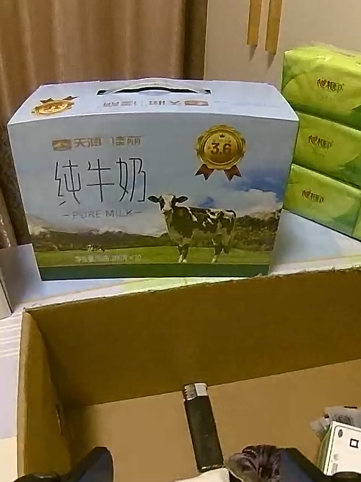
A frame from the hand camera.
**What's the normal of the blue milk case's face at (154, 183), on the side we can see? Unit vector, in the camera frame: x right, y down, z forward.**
x=0.04, y=0.58, z=-0.81

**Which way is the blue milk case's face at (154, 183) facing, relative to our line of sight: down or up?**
Down

